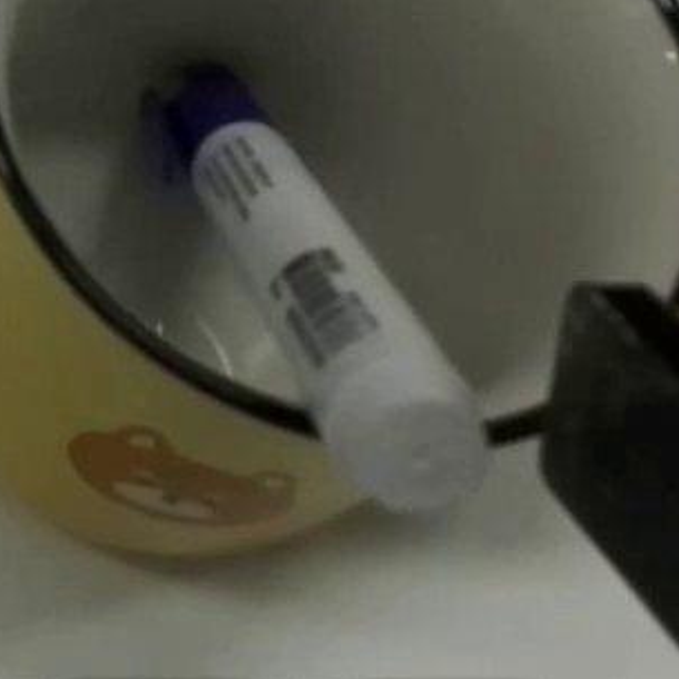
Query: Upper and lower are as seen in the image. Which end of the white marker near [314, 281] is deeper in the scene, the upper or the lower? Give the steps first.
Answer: Ends: upper [183, 72]; lower [454, 503]
Axis, lower to upper (right, down, forward): (-0.24, -0.41, 0.88)
Result: The upper end
